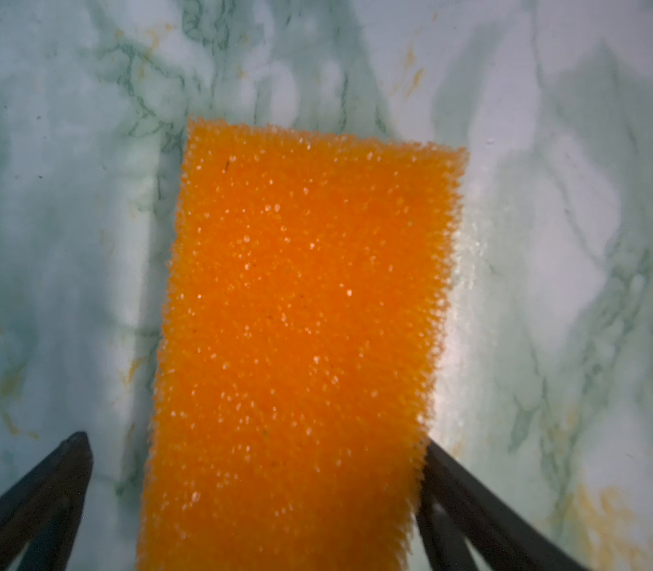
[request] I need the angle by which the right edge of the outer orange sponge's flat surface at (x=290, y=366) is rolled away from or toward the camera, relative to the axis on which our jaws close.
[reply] 3° toward.
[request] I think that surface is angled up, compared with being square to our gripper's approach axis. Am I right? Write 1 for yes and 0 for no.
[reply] 1
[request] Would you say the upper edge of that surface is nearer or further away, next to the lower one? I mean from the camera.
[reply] Nearer.
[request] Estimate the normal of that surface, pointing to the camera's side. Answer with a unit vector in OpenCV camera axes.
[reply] (0.20, 0.08, -0.98)
